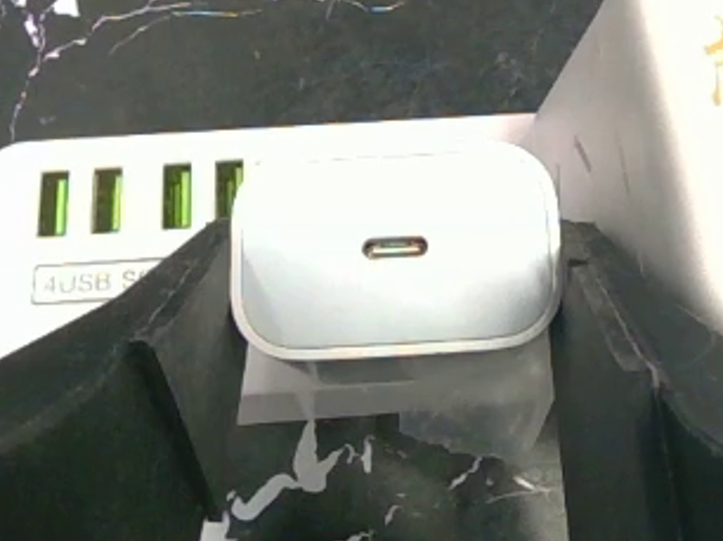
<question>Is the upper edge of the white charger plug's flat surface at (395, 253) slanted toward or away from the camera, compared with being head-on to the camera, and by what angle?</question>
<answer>Away from the camera by 13 degrees</answer>
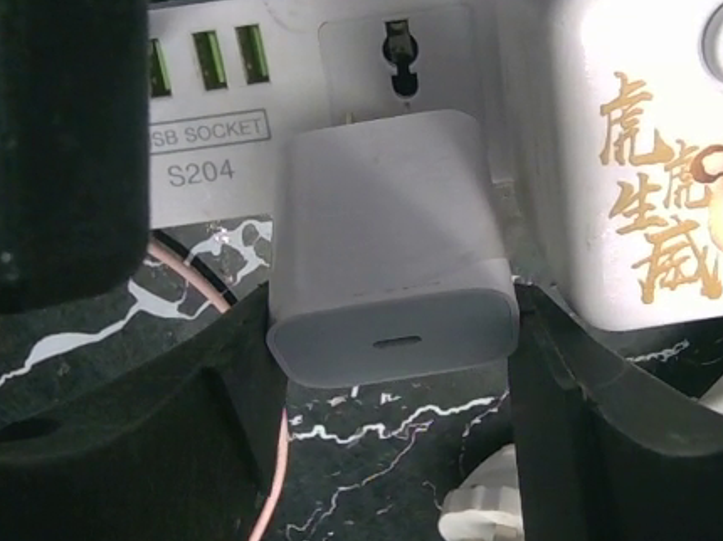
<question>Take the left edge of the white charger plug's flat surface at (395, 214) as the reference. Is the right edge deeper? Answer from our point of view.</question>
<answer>Nope</answer>
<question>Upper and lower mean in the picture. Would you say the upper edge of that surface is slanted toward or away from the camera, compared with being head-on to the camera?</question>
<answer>Away from the camera</answer>
